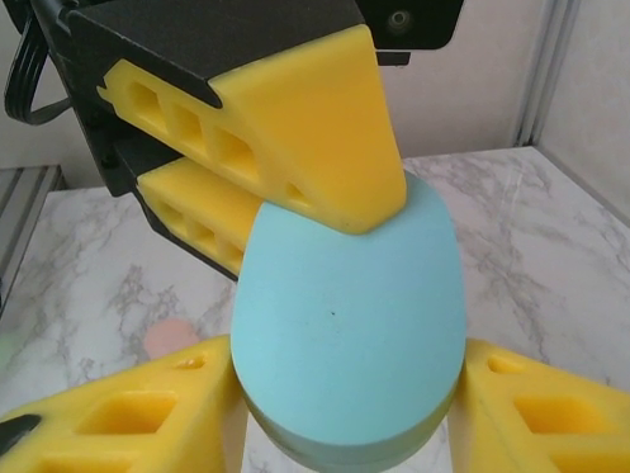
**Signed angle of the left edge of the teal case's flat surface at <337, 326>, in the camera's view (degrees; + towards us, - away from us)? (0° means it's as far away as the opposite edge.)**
-1

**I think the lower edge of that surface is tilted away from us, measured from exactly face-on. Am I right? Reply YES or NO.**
NO

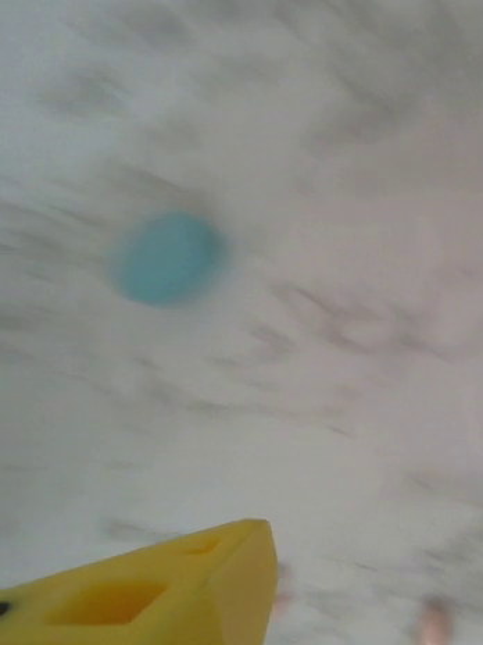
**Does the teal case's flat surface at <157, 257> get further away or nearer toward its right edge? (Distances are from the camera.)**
Nearer

